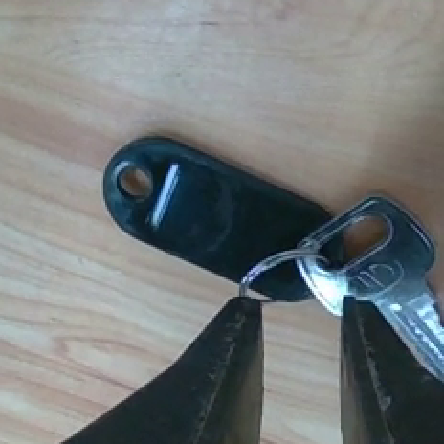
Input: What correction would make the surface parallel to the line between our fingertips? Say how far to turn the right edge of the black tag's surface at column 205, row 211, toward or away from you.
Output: Turn it away from me by 9 degrees.
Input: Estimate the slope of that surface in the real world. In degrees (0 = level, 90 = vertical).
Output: 4 degrees.
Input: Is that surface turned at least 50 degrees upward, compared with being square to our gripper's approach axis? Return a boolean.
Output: False
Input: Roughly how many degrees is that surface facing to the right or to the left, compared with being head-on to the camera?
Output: Left by 17 degrees.
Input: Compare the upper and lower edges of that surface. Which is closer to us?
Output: Upper.
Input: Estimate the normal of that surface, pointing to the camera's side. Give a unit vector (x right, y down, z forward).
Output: [-0.26, 0.39, -0.88]
